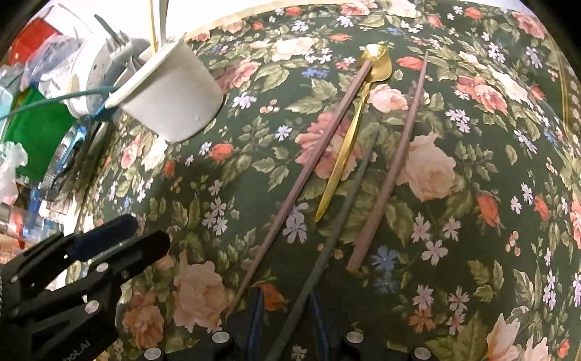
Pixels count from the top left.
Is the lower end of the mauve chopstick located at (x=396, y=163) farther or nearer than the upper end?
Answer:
nearer
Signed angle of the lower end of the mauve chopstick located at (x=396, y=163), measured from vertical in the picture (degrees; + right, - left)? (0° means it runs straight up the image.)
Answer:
-20
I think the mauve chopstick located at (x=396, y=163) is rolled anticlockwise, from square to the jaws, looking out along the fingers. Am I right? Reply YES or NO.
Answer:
NO
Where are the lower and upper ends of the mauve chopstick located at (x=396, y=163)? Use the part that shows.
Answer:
(x=349, y=271) and (x=428, y=52)
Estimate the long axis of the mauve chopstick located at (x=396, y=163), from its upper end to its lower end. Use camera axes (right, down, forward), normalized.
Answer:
[-0.46, 0.85, -0.27]
